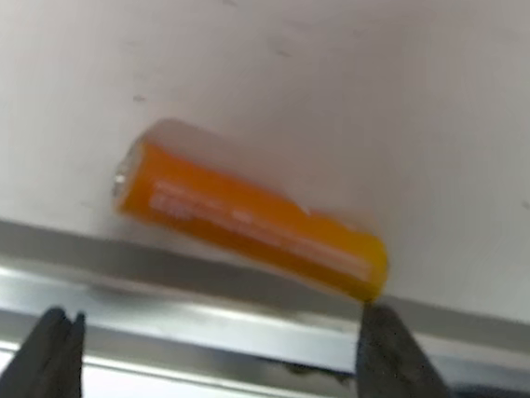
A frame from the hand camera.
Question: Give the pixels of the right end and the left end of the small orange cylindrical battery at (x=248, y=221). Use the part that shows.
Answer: (x=386, y=278) and (x=119, y=169)

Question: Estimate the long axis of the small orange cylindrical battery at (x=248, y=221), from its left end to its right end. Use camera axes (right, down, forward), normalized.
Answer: [0.86, 0.32, 0.41]

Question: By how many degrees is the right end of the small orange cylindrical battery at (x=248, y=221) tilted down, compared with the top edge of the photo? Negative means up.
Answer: 22

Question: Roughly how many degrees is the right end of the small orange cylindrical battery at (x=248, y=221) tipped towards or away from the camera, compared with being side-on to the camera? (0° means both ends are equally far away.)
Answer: Away from the camera by 24°

